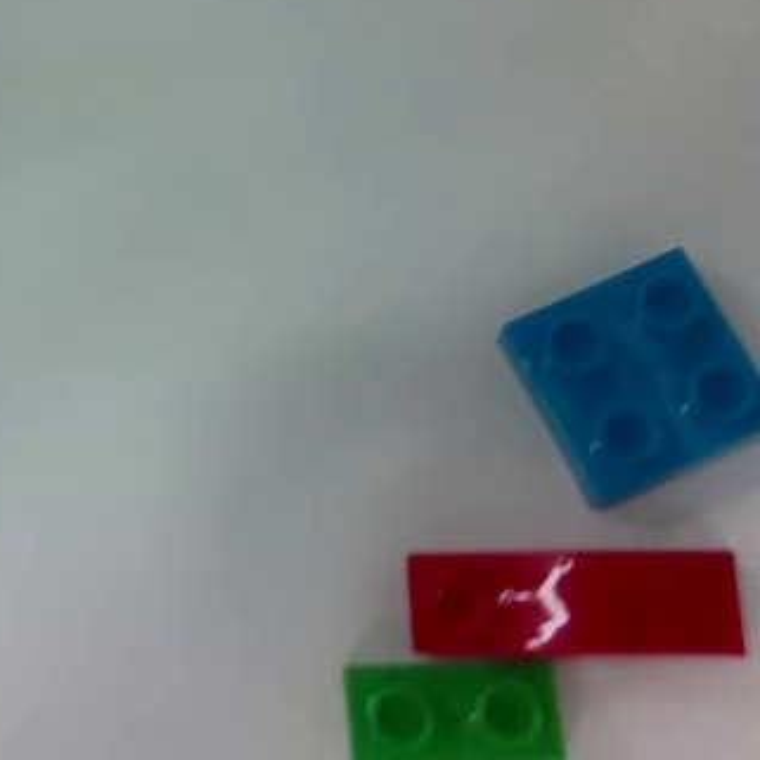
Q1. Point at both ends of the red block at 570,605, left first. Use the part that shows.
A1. 409,606 and 741,603

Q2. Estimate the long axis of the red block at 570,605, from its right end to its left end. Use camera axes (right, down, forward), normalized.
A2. [-1.00, 0.06, 0.00]

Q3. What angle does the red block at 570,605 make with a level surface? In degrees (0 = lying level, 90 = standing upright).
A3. 3 deg

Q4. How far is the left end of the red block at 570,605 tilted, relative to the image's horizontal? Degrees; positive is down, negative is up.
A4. 0

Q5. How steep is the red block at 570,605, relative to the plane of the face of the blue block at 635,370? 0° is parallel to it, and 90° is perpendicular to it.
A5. 2 deg

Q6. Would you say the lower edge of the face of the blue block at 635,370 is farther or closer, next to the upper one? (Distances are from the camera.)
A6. closer

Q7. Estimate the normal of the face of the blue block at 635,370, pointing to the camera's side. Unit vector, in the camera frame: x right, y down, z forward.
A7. [0.02, -0.20, -0.98]

